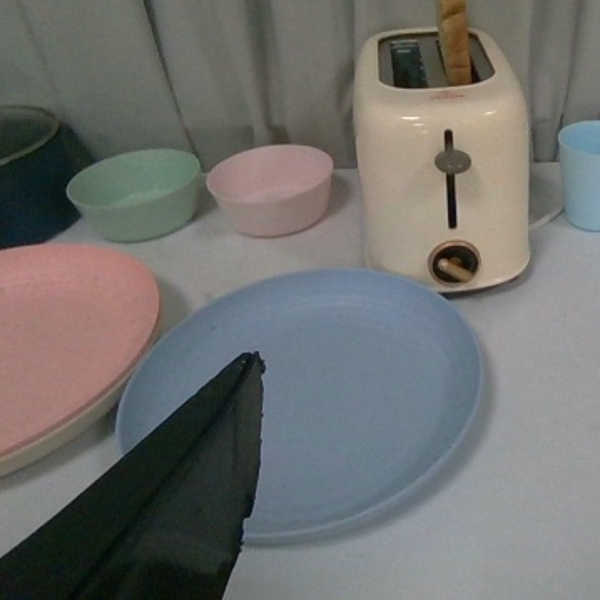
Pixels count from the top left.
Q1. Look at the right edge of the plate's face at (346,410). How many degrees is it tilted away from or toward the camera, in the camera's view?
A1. 11 deg toward the camera

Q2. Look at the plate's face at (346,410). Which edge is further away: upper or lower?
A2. The upper edge

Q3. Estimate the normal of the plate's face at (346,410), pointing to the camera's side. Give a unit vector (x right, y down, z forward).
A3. [-0.17, -0.78, -0.60]

